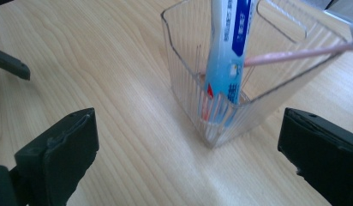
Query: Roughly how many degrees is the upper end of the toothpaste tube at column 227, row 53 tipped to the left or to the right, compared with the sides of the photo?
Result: right by 9°
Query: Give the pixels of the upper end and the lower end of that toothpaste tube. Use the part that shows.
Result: column 235, row 0 and column 219, row 100
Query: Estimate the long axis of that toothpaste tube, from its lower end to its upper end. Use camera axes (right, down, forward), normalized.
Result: [0.08, -0.94, -0.33]
